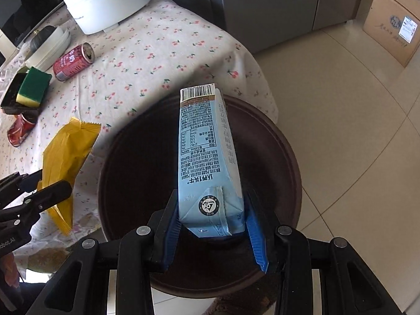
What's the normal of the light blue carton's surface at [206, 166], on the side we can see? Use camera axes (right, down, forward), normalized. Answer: x=-0.31, y=-0.53, z=-0.79
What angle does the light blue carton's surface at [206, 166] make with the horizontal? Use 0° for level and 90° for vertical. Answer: 19 degrees.
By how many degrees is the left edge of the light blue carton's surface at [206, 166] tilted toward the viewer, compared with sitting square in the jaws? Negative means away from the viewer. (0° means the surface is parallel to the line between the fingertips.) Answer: -17
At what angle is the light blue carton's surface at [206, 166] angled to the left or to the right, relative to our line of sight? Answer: 22 degrees left.
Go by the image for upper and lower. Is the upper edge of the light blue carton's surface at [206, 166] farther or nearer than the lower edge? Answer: Farther.
